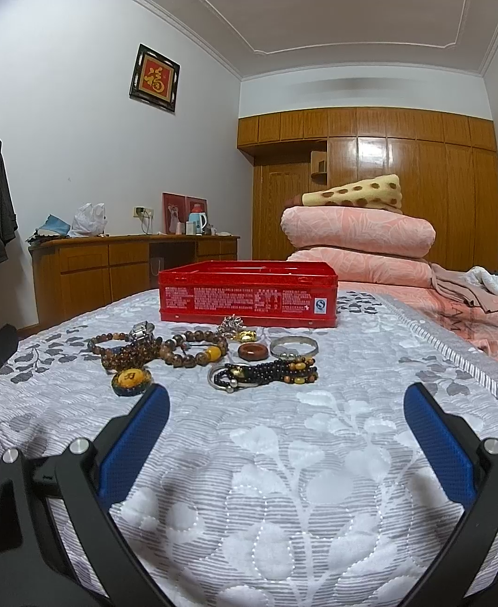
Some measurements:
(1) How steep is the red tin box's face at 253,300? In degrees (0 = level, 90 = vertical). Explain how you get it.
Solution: Normal (right, down, forward): [-0.19, 0.20, -0.96]
Up: [-0.01, -0.98, -0.21]
Result: 89 deg.
